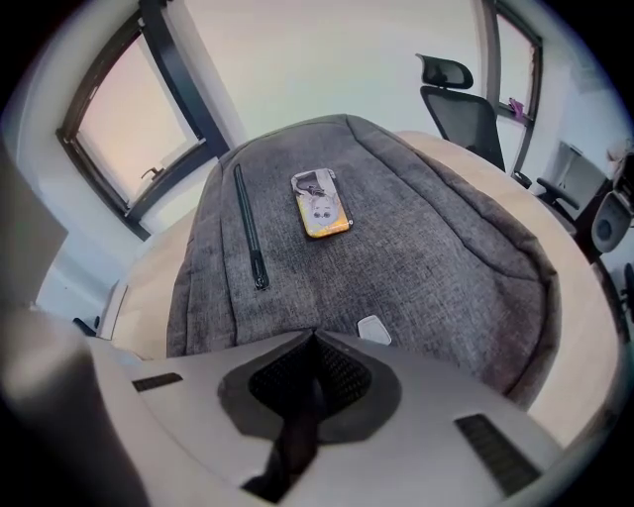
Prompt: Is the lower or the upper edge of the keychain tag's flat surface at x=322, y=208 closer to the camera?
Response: the lower edge

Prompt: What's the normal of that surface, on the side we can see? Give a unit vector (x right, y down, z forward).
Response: x=0.00, y=-0.18, z=-0.98

